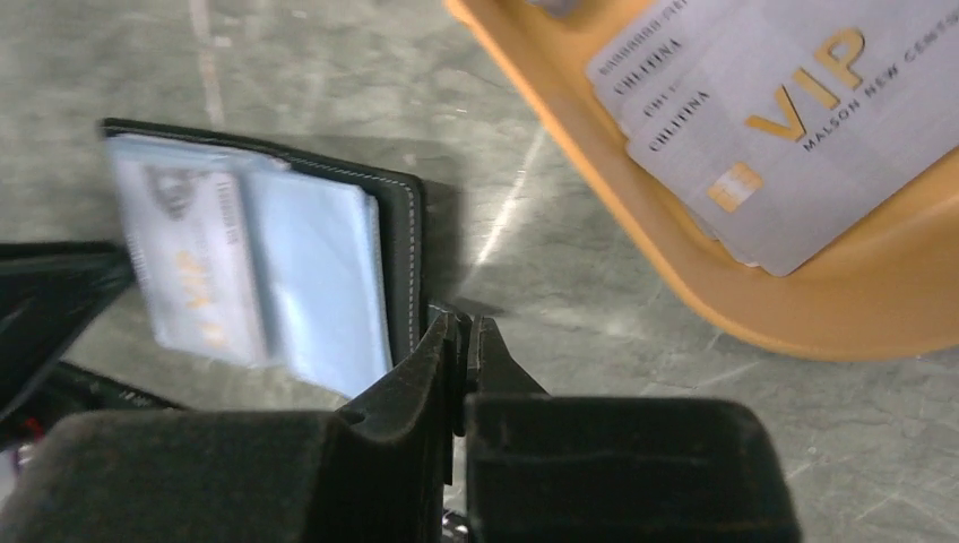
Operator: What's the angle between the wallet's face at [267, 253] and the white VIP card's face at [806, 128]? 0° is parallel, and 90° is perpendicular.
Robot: 2 degrees
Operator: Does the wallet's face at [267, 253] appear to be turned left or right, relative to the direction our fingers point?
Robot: left
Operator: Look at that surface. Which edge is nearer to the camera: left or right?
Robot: right
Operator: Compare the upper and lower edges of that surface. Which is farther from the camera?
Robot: lower
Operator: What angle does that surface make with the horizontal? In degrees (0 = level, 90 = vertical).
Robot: 3 degrees
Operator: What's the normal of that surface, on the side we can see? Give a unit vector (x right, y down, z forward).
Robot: (-0.32, 0.38, -0.87)
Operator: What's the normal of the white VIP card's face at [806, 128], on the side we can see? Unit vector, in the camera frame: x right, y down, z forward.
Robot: (-0.35, 0.40, -0.85)
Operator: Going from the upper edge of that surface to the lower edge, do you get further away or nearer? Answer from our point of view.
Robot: further away
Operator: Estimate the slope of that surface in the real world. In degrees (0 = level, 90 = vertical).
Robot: 1 degree
